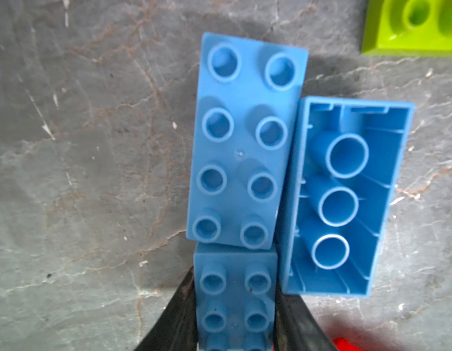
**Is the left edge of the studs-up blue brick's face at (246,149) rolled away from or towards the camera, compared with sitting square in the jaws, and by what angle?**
Away from the camera by 2°

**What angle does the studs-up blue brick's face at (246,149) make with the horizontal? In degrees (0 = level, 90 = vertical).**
2°

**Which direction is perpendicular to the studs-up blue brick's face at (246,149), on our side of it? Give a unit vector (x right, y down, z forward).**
x=-0.07, y=0.24, z=-0.97

